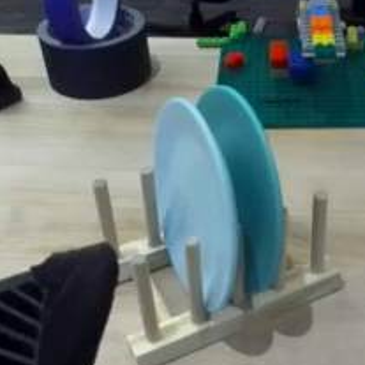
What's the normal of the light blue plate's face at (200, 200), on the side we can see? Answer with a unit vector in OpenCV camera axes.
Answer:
[-0.94, 0.15, -0.30]
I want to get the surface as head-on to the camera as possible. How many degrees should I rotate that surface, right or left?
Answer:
Turn it right by 71°.
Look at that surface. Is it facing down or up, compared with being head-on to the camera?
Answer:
Down.
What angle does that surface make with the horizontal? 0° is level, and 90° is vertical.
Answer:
81°.
